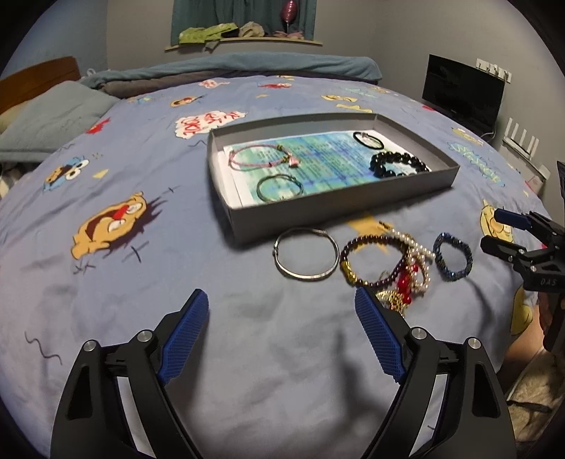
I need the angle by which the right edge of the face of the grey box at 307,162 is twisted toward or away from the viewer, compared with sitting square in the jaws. 1° toward.
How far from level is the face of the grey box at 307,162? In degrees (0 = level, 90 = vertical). 1°.
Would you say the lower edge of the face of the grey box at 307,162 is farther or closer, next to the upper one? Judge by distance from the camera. Closer.
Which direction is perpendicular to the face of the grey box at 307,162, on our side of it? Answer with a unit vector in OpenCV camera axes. [0.00, -0.68, -0.73]
